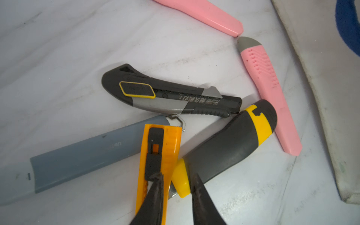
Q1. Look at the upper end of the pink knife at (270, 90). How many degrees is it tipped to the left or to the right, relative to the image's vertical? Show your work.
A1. Ends: upper (245, 33); lower (299, 155)
Result: 24 deg left

